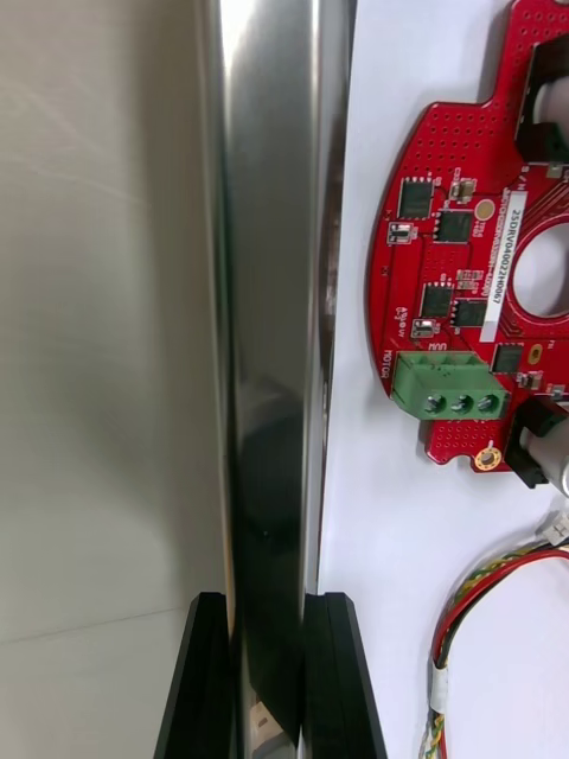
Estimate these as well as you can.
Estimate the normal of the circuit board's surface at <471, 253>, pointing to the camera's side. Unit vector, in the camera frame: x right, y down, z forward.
[0.20, 0.39, -0.90]
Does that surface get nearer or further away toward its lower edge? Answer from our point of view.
further away
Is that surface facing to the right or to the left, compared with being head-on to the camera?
right
